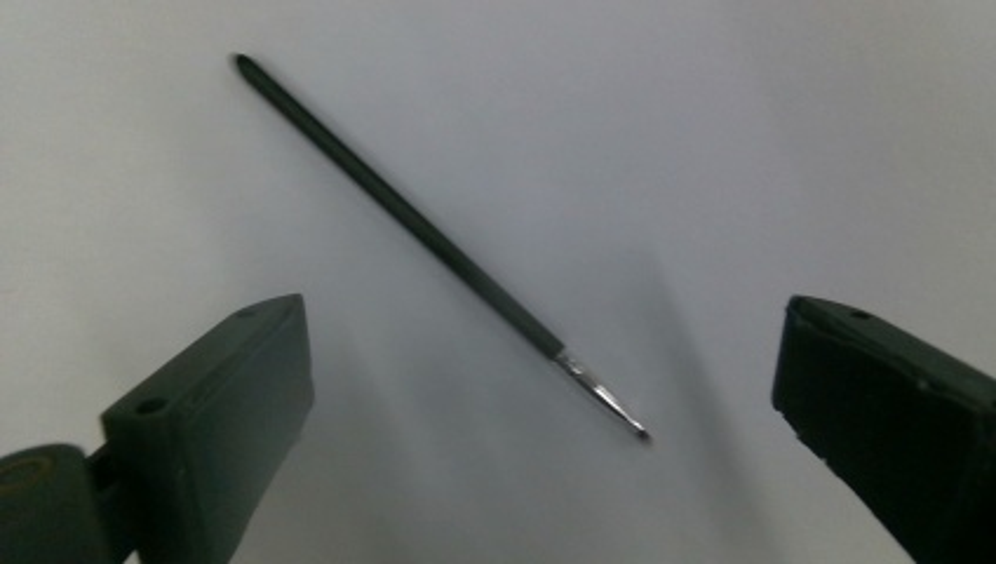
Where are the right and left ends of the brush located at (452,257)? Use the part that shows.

(651,438) and (234,56)

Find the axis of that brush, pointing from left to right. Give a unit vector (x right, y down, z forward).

x=0.73, y=0.67, z=0.08

